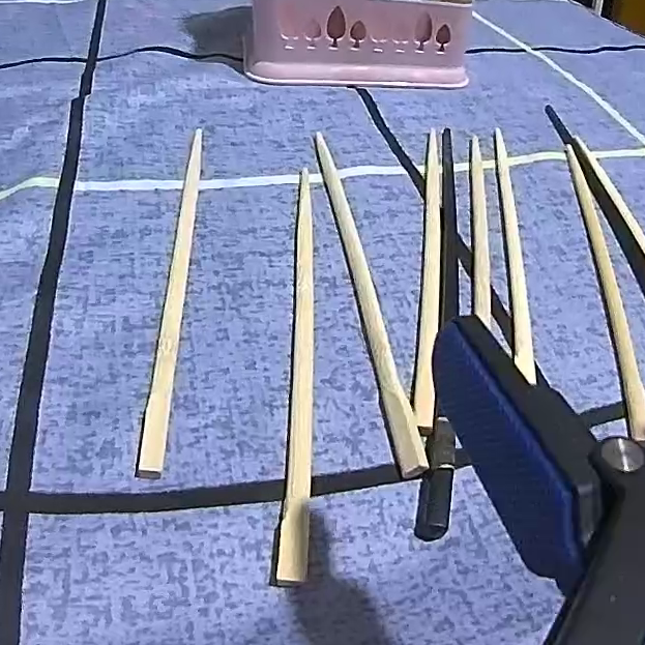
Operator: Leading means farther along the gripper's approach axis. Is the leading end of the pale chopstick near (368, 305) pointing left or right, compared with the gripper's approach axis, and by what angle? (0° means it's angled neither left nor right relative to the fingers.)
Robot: Right by 1 deg
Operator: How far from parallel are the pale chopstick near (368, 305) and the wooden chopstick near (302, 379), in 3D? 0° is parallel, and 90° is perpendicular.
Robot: 7 deg
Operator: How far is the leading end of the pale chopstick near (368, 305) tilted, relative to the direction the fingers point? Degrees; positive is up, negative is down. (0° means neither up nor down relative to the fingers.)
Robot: 14
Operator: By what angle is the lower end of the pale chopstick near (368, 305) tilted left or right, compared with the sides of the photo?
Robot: Right by 15 deg
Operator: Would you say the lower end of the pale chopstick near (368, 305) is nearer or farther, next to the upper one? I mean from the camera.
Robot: Nearer
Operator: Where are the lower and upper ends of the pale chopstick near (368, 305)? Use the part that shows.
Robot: (411, 477) and (318, 133)
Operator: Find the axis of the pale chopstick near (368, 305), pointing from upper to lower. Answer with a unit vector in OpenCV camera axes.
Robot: (0.14, 0.71, -0.69)
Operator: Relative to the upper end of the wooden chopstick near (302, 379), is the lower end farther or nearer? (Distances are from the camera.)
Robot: Nearer
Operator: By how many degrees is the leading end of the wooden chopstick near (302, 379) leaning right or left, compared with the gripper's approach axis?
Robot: Right by 9 deg
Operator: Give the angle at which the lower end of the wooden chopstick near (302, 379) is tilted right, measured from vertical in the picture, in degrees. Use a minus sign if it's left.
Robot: -2
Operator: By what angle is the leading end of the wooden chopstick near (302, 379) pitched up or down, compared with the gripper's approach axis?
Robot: Up by 14 deg
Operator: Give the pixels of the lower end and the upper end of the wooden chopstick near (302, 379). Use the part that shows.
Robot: (291, 585) and (304, 169)
